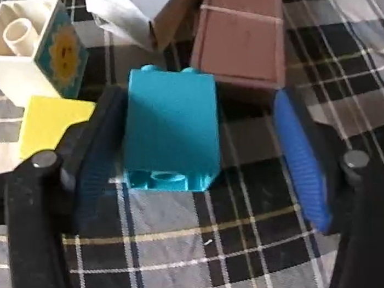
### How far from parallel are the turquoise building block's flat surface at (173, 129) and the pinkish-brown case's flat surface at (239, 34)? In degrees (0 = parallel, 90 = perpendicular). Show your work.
Normal (right, down, forward): x=0.06, y=-0.29, z=-0.96
Other normal: x=0.01, y=-0.37, z=-0.93
Result: 6°

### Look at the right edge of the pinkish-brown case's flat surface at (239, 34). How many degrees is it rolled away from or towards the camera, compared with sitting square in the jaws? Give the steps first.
Normal (right, down, forward): x=0.01, y=-0.37, z=-0.93
Line between the fingertips: x=1.00, y=0.01, z=-0.01
Result: 1° away

